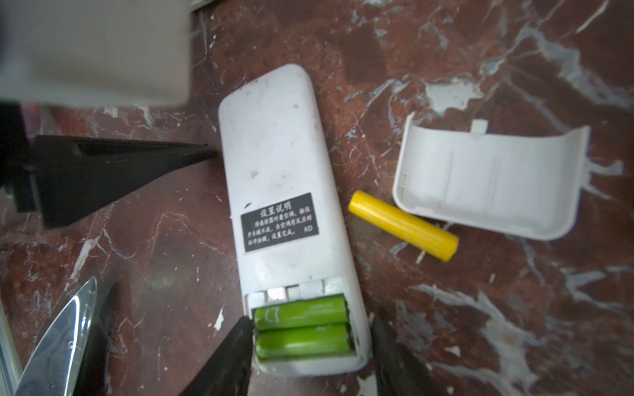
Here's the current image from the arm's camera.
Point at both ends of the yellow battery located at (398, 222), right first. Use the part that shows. (454, 252) and (351, 197)
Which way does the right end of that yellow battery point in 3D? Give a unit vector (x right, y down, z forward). (0.83, 0.44, -0.35)
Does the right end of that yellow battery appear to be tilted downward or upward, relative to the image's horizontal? down
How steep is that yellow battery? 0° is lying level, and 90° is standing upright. 1 deg
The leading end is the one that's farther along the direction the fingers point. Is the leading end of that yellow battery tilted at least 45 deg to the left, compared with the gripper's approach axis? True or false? true
